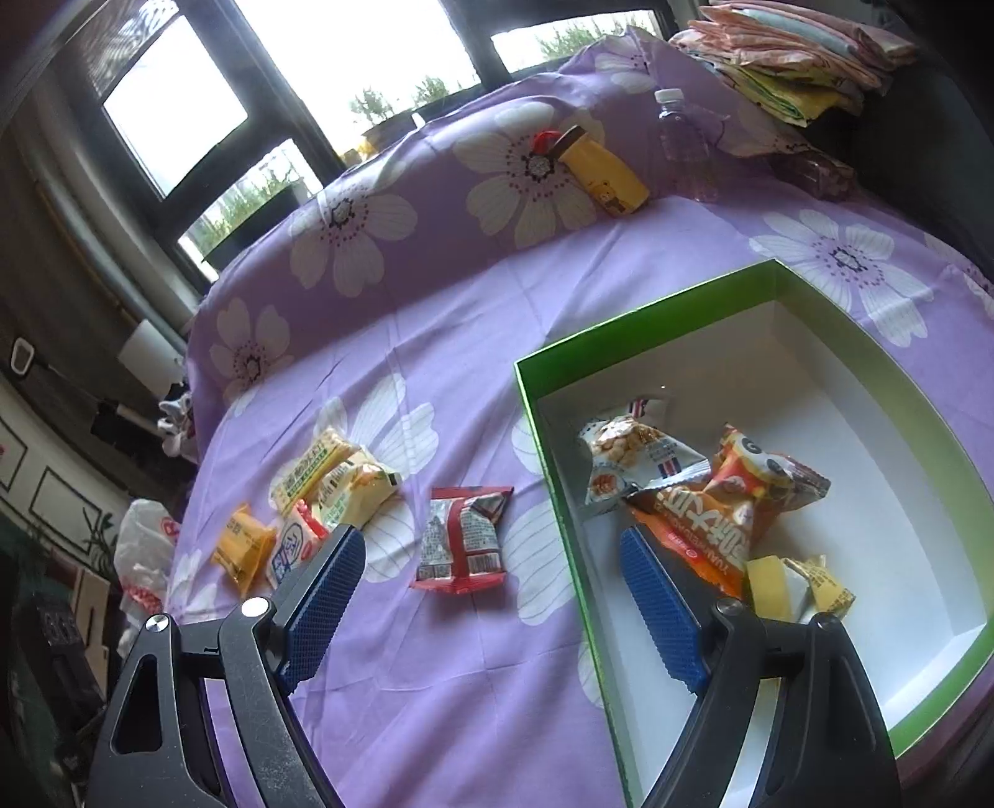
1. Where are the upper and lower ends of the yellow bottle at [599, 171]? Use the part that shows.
[561, 135] and [636, 210]
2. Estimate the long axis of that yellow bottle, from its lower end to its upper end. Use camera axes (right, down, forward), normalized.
(-0.70, -0.69, -0.19)
